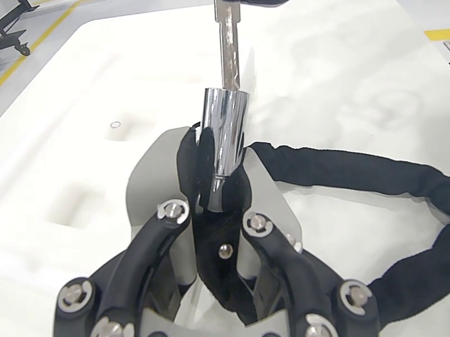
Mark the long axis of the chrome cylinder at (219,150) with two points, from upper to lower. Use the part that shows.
(225,89) and (213,211)

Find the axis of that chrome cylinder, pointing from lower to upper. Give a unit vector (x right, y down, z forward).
[0.09, -0.99, -0.14]

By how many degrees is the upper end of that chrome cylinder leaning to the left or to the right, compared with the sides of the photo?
5° to the right

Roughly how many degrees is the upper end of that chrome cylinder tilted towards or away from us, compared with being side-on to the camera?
5° towards us

